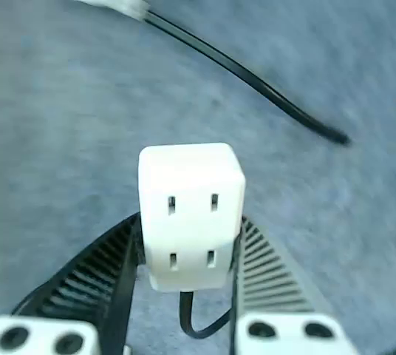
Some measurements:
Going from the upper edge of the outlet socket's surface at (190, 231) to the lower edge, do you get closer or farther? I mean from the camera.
Farther.

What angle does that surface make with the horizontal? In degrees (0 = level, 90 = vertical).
15°.

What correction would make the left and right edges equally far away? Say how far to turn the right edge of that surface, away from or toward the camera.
Turn it 5° toward the camera.

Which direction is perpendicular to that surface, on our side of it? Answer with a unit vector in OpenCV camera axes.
[0.08, 0.54, -0.84]

